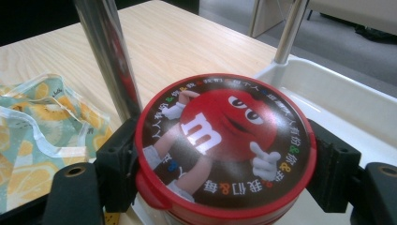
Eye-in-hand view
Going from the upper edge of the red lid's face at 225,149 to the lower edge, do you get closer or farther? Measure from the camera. Closer.
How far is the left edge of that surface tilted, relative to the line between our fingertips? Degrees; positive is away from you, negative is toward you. -1
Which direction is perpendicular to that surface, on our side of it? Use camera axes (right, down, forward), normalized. x=0.03, y=-0.64, z=-0.77
